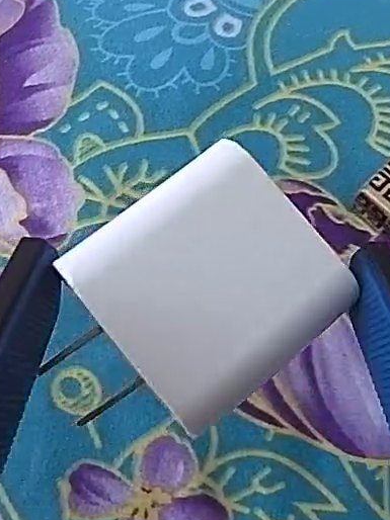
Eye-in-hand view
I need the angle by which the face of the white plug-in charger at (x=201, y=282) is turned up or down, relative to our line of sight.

Up by 12°

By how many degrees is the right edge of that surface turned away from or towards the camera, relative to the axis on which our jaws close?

Away from the camera by 5°

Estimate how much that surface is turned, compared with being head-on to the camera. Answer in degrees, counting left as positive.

-7

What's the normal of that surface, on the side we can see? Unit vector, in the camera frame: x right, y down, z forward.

x=0.10, y=-0.24, z=-0.97

